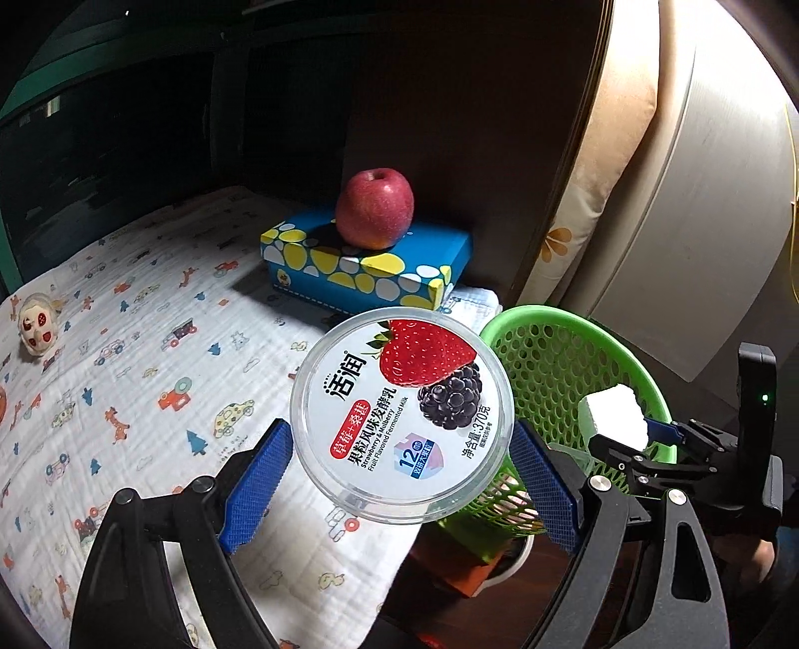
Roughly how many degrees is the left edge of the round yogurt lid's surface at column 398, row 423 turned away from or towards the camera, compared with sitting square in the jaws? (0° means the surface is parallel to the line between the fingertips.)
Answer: 0 deg
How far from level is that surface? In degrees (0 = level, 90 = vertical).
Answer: 20 deg
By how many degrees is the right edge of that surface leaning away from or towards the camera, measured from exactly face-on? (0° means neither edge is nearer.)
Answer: away by 1 deg
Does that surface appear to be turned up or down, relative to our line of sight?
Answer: up
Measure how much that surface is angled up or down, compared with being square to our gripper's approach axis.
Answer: up by 41 deg
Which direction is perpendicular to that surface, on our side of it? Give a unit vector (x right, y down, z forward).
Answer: (0.02, -0.48, -0.88)
